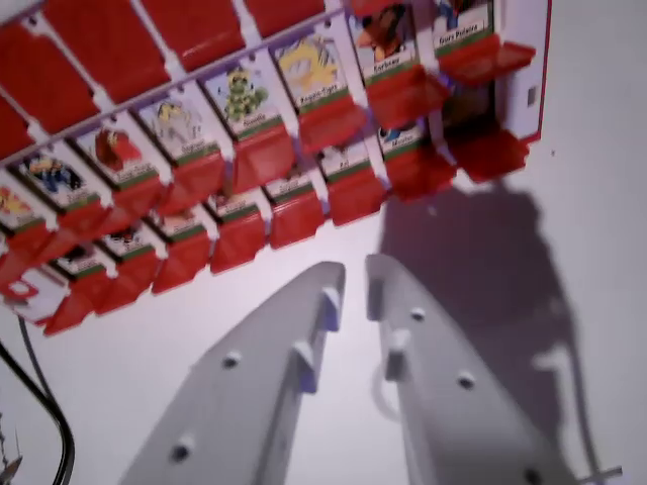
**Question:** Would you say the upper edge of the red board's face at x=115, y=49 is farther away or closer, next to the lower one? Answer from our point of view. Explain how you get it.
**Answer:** Normal (right, down, forward): (0.14, 0.68, -0.72)
Result: closer

